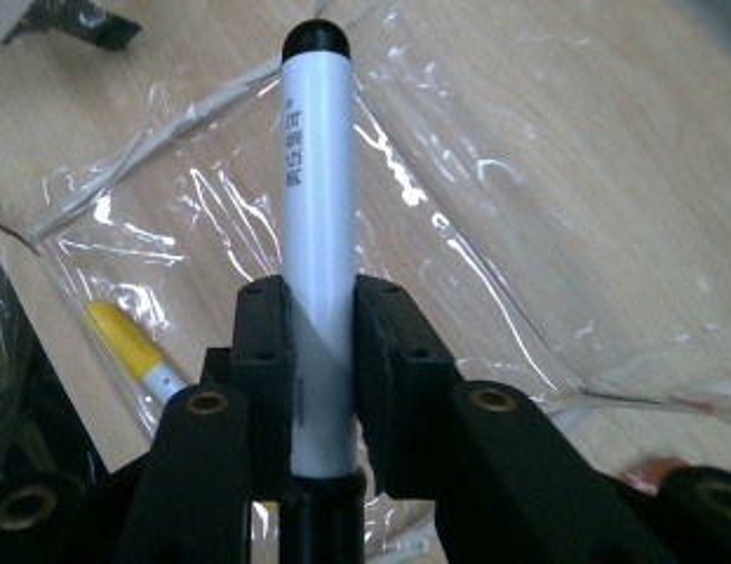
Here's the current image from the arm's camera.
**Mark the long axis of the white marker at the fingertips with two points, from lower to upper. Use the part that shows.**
x=322, y=476 and x=317, y=21

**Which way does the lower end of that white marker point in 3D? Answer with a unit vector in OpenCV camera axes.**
x=0.02, y=0.99, z=-0.11

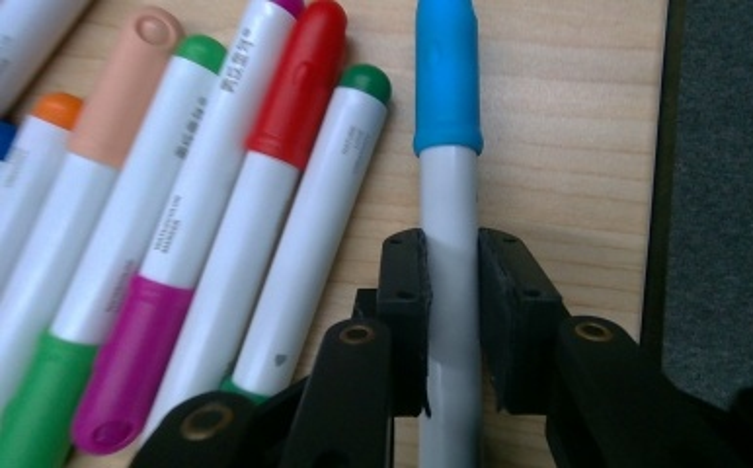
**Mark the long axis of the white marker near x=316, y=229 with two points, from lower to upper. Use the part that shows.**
x=252, y=398 and x=377, y=69

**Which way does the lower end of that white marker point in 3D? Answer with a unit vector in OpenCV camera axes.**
x=-0.35, y=0.94, z=-0.03

